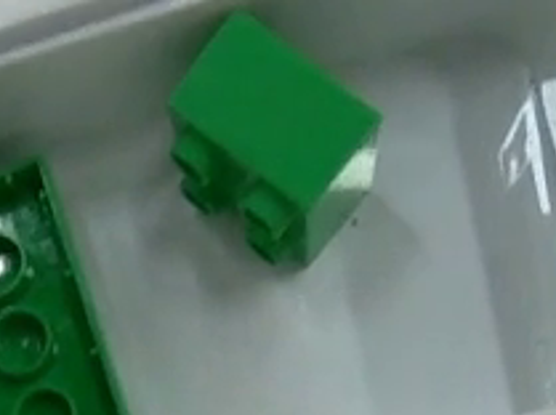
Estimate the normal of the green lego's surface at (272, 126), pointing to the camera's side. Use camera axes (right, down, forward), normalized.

x=-0.02, y=-0.35, z=-0.94

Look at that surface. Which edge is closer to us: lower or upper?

lower

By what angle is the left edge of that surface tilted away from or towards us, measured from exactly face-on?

away by 2°

